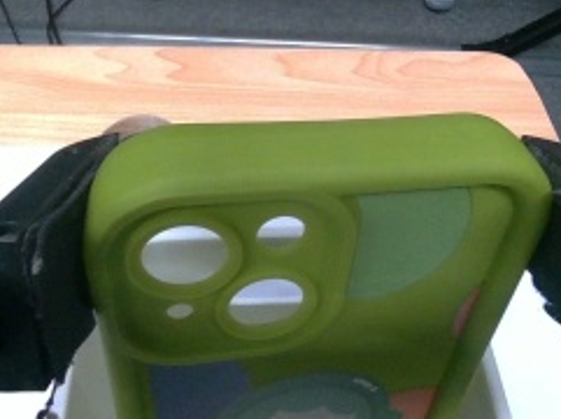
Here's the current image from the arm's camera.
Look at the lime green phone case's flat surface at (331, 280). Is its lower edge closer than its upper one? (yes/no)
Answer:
No
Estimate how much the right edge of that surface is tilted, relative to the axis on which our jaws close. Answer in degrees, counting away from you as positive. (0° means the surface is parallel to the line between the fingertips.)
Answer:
7
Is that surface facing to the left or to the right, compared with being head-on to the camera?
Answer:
Right
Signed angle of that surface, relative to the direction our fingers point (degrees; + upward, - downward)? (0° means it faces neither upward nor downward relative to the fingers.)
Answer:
-12
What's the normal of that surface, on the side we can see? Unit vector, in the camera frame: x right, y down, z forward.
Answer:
[0.15, 0.60, -0.78]
